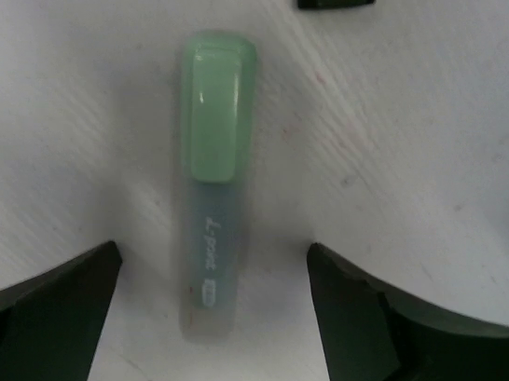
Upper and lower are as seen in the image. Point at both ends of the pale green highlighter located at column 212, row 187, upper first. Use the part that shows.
column 221, row 32 and column 203, row 335
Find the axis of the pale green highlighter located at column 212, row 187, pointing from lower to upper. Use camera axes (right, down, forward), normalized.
(0.10, -0.92, -0.38)
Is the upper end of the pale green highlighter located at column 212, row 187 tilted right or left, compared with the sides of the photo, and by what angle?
right by 3°
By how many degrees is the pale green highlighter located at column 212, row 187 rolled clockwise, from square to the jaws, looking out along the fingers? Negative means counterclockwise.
4
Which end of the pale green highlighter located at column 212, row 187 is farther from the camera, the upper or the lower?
the lower end
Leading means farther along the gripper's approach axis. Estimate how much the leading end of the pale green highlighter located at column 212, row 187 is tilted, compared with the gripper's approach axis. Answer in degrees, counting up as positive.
65
